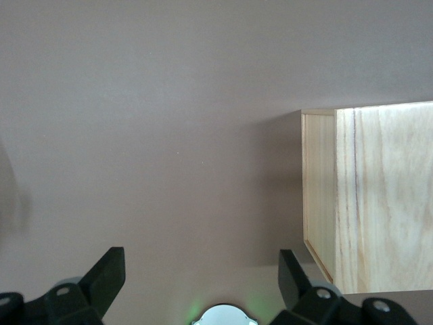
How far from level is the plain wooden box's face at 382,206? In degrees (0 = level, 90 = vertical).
1 deg.
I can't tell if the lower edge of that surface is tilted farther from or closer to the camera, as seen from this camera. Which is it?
Farther from the camera.
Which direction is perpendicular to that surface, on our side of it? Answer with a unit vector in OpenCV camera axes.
x=-0.04, y=0.20, z=-0.98
